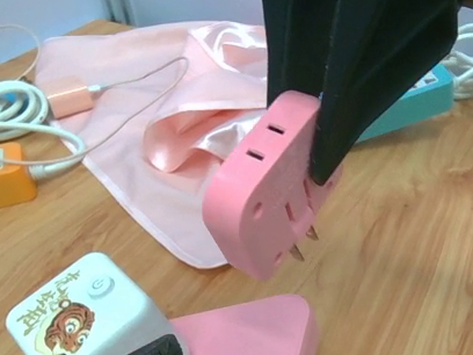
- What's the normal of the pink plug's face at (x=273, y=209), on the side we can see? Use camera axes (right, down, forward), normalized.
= x=0.76, y=0.35, z=-0.55
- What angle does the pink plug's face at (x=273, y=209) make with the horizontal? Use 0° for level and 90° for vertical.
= 87°
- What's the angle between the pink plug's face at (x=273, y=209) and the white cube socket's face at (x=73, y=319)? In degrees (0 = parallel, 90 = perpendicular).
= 85°
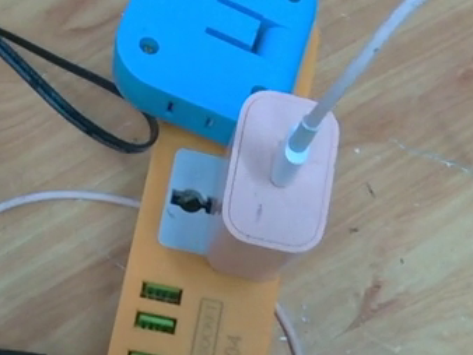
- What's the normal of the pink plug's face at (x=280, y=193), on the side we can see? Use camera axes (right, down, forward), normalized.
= x=0.16, y=-0.32, z=-0.94
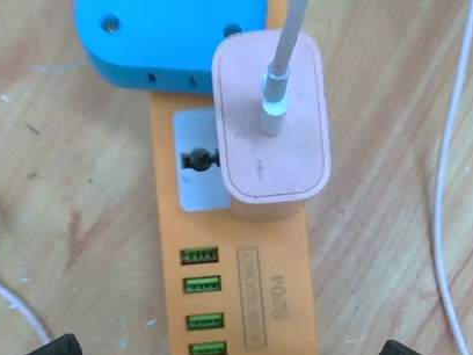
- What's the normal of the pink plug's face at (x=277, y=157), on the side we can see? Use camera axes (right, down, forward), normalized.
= x=0.00, y=-0.16, z=-0.99
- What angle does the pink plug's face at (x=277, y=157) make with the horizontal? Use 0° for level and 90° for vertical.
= 3°
